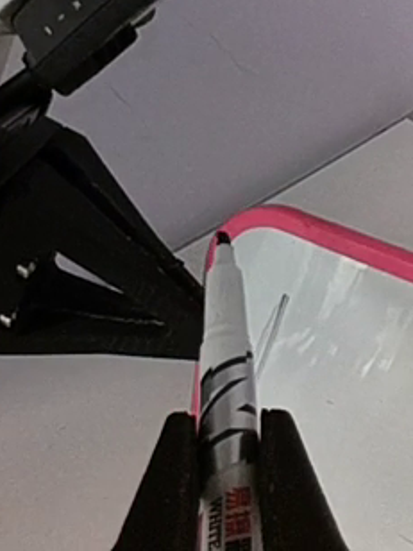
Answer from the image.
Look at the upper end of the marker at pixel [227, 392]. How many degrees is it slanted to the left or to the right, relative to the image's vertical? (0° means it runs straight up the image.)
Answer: To the left by 1 degree.
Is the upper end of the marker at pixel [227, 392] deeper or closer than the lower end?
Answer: Deeper.
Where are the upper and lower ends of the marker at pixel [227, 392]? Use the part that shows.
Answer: [224, 233] and [230, 550]
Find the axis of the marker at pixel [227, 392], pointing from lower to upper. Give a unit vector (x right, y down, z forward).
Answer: x=0.02, y=-0.56, z=0.83
